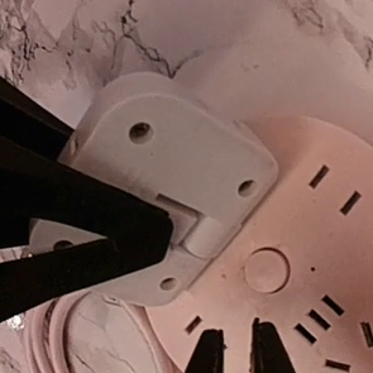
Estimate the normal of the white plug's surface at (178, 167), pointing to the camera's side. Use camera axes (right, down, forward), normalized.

[0.27, 0.54, -0.79]

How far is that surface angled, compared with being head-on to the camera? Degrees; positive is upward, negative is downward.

-32

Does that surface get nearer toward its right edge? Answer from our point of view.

No

